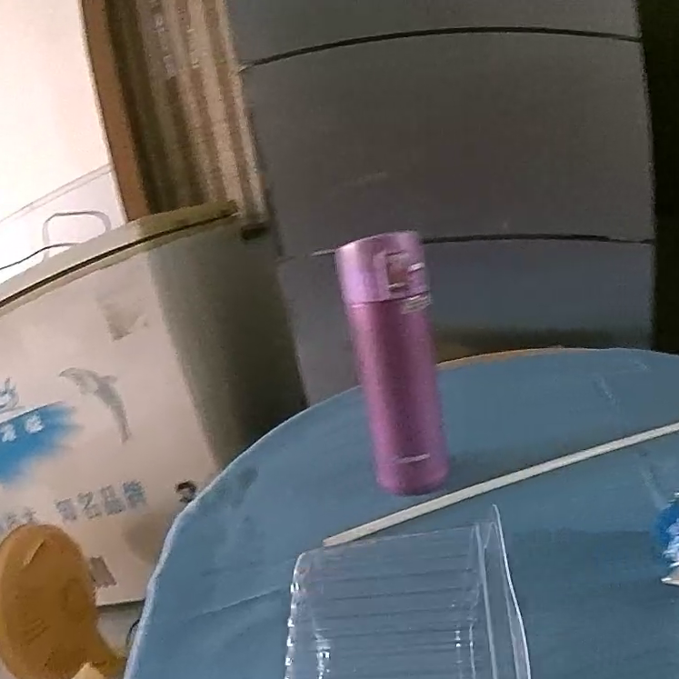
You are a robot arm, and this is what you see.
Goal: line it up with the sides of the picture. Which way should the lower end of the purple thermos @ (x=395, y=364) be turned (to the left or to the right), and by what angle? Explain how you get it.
Ends: lower (x=416, y=495); upper (x=374, y=235)
Result: turn it 9 degrees left

